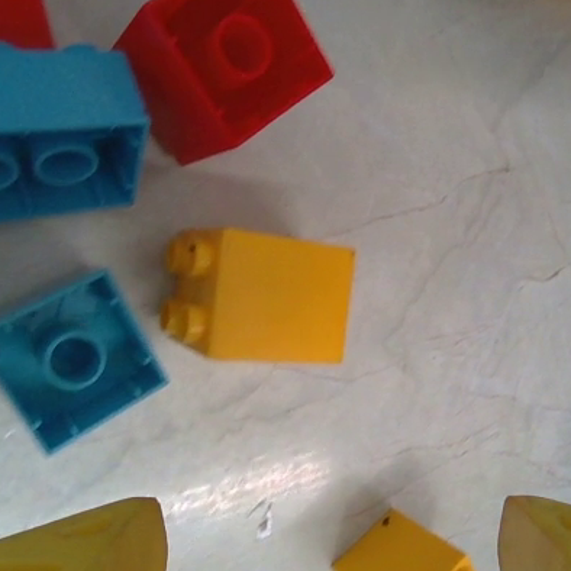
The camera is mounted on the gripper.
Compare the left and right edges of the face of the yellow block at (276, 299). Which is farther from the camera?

The right edge

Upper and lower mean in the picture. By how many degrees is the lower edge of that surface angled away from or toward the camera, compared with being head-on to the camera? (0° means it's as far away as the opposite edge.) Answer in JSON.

{"direction": "away", "degrees": 6}

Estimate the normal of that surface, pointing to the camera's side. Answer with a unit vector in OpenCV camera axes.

(0.46, 0.07, -0.88)

